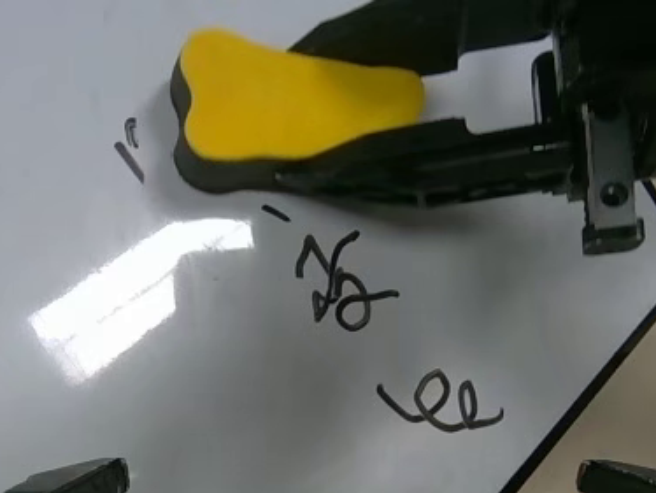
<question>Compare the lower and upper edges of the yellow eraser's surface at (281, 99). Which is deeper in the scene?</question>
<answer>Upper.</answer>
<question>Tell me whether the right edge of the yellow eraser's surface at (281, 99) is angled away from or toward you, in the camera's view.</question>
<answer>Away.</answer>
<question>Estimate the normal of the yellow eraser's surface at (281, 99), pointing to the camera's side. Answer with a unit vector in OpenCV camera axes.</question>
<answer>x=0.37, y=-0.25, z=-0.90</answer>
